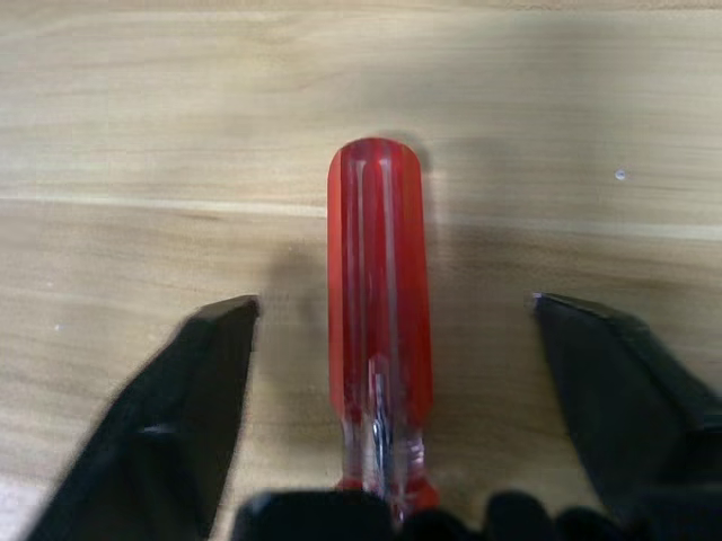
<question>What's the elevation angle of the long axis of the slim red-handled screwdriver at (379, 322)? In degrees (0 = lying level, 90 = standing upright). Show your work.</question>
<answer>Ends: upper (375, 137); lower (384, 523)
Axis, lower to upper (right, down, forward): (-0.01, -0.95, 0.30)
Up: (-0.15, -0.26, -0.95)
Result: 2°</answer>
